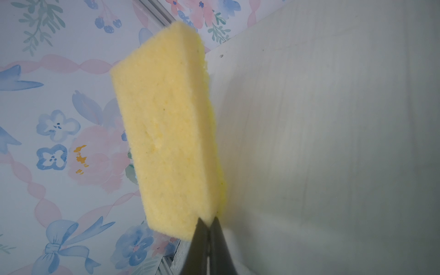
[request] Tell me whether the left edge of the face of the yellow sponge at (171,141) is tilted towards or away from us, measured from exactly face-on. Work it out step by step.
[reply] Normal (right, down, forward): (-0.48, 0.16, -0.86)
Result: Away from us
